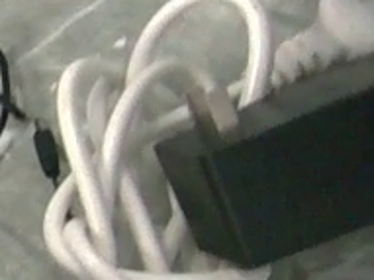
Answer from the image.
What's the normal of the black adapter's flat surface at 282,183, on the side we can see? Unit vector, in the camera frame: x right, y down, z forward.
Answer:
x=0.46, y=0.11, z=-0.88
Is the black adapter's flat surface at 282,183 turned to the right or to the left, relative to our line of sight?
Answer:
right
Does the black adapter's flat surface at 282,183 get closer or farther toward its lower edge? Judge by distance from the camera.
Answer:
farther
